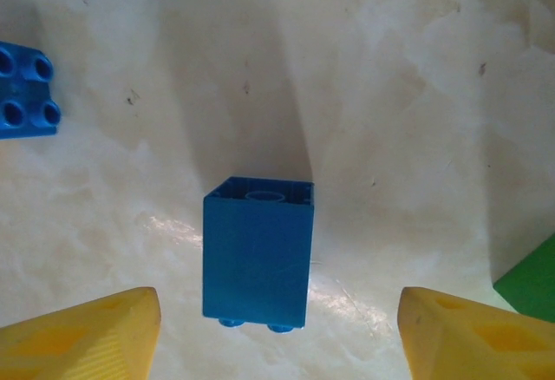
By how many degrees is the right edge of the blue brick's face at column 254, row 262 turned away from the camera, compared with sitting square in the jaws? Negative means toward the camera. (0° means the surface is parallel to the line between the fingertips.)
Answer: -6
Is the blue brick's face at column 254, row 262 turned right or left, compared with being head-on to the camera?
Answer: Left
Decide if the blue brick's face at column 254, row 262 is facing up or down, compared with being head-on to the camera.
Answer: Down
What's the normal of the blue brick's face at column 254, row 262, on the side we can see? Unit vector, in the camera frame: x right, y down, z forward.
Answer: [-0.09, 0.22, -0.97]
